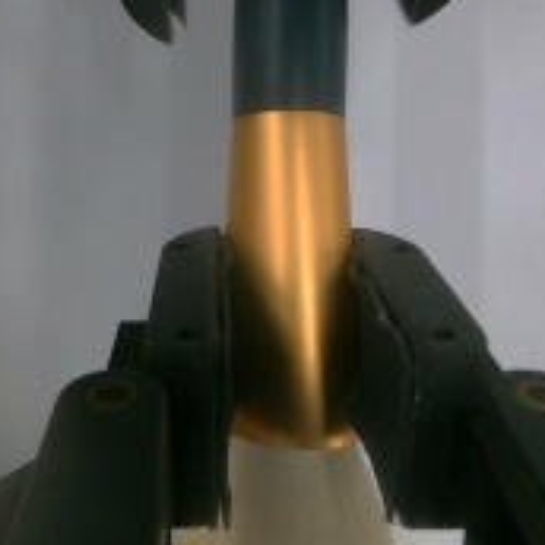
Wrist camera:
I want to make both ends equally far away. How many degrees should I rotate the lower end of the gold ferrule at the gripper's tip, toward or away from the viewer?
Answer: turn it toward the viewer by 5 degrees
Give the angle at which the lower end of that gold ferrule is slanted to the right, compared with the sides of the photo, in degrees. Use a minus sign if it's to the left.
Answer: 3
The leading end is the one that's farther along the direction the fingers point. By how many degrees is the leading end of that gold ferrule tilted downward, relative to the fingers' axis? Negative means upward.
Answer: -74
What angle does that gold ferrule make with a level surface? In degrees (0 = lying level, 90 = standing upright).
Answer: 3 degrees
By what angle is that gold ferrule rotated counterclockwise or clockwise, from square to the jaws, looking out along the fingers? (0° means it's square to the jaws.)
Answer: CCW by 4 degrees
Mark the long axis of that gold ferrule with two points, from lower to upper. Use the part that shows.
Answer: x=299, y=448 and x=282, y=111
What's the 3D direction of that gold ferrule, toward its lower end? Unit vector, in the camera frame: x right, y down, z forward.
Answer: (0.05, 1.00, 0.08)
